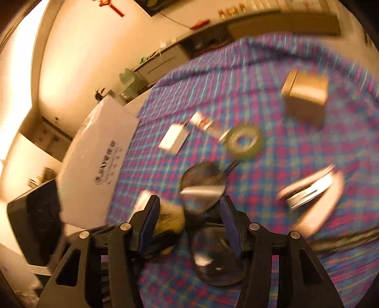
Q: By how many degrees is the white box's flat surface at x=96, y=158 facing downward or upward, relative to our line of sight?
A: up by 10°
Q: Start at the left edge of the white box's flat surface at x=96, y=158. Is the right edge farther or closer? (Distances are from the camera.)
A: farther
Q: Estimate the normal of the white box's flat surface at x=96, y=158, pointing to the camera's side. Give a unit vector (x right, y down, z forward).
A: (0.83, -0.17, -0.52)
